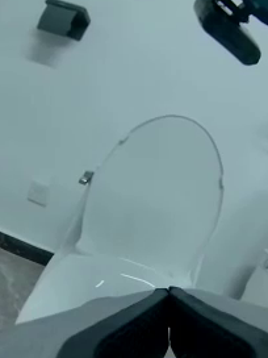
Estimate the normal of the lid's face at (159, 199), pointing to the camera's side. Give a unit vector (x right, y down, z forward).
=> [0.06, -0.01, -1.00]
